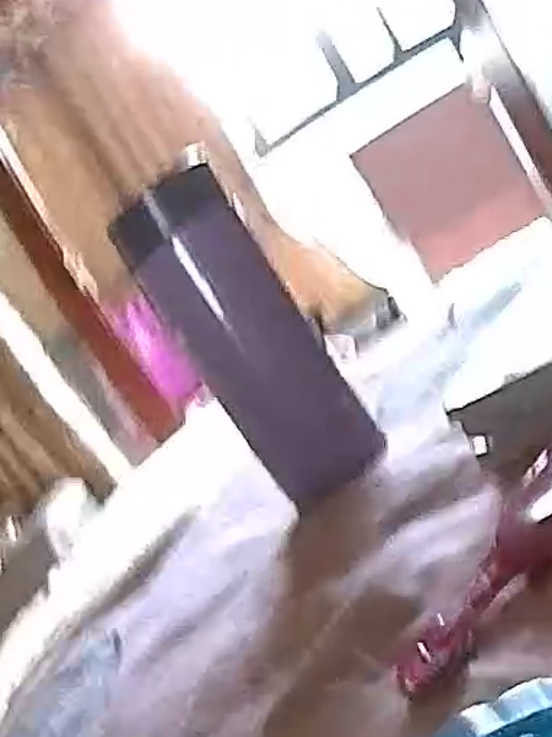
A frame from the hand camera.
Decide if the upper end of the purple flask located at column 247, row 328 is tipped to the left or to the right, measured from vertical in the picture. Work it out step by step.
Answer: Ends: upper column 163, row 168; lower column 342, row 487
Result: left
